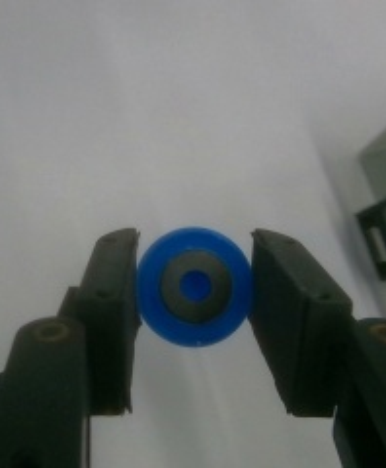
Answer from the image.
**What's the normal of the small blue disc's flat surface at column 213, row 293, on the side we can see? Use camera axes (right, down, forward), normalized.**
(0.05, -0.02, -1.00)

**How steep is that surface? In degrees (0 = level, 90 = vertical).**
14 deg

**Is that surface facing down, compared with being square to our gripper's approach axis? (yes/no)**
no

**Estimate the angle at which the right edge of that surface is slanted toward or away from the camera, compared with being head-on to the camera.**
away by 6 deg

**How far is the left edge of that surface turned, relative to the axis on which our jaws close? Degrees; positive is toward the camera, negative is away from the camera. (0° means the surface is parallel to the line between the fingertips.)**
-3

